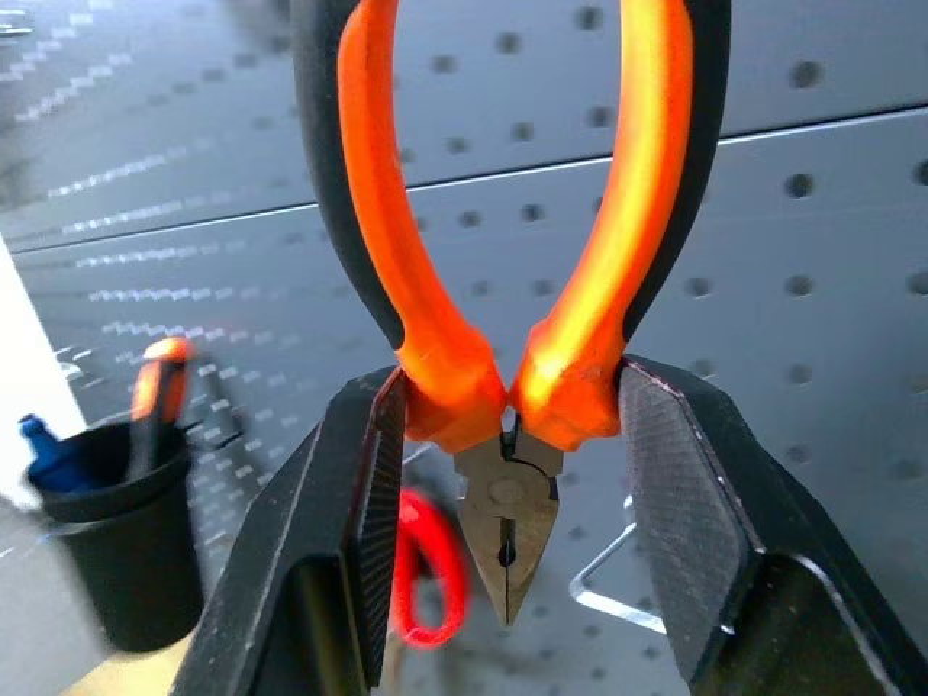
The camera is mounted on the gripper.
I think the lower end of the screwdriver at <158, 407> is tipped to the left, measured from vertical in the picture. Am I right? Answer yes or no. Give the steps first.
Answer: Ends: lower <143, 481>; upper <172, 337>
Result: yes
